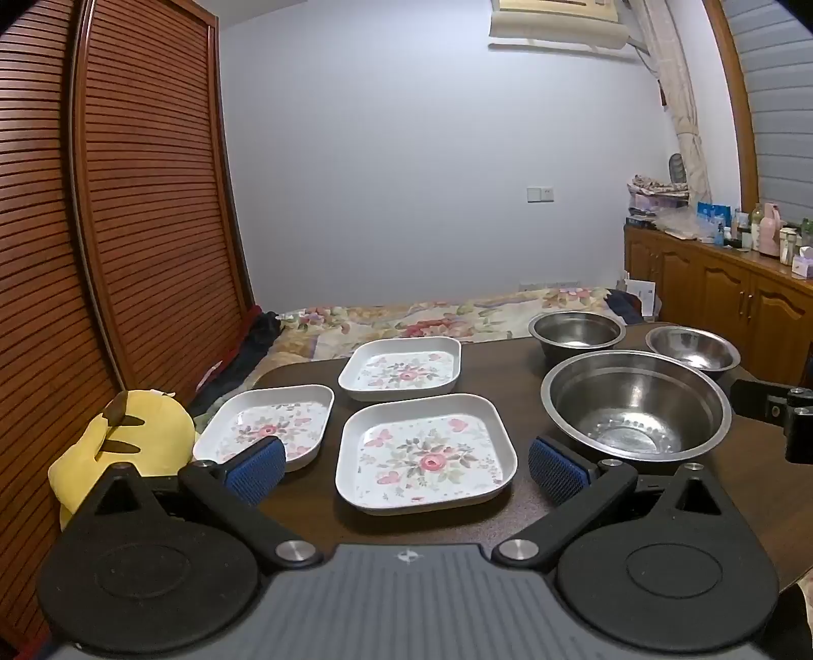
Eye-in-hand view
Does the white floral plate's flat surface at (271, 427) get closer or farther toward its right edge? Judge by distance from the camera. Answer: Closer
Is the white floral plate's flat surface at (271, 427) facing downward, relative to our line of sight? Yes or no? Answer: No
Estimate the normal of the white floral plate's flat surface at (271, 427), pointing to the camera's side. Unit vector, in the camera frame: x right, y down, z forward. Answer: x=-0.13, y=-0.92, z=-0.37
